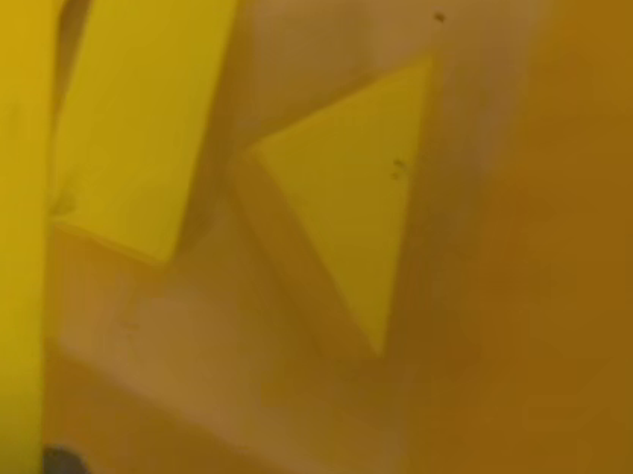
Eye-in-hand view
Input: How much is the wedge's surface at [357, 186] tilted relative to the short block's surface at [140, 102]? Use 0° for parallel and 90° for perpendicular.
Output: 3°
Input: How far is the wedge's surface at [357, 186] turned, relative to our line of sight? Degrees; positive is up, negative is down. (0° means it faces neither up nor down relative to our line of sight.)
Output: 6
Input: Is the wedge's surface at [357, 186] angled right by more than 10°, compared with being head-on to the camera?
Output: Yes
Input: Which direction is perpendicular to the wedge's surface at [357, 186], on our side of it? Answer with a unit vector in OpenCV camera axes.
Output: (0.29, -0.06, -0.95)
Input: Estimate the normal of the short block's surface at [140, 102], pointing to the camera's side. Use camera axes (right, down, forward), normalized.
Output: (0.28, -0.12, -0.95)
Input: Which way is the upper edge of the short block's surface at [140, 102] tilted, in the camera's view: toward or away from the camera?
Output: Away from the camera
